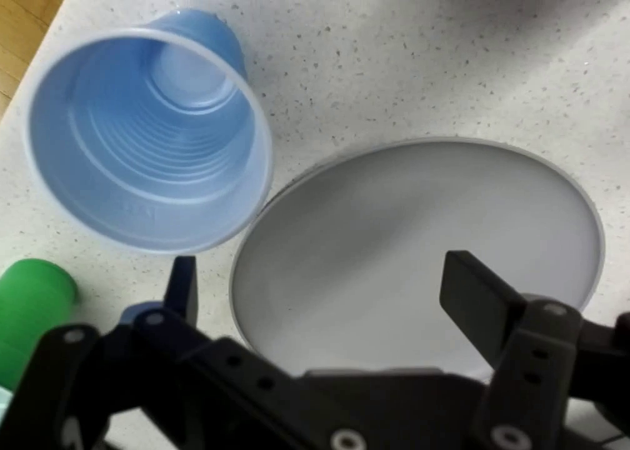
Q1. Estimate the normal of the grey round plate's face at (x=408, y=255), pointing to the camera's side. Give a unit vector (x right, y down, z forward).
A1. (0.08, 0.60, -0.80)

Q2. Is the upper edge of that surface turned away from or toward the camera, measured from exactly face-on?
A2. toward

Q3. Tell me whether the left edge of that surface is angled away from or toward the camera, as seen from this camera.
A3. toward

